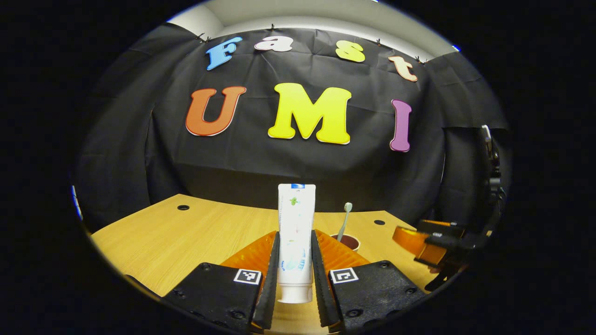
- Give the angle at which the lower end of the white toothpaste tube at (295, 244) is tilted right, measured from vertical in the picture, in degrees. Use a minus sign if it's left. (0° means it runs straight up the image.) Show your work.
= Ends: lower (293, 303); upper (298, 184)
Result: -2
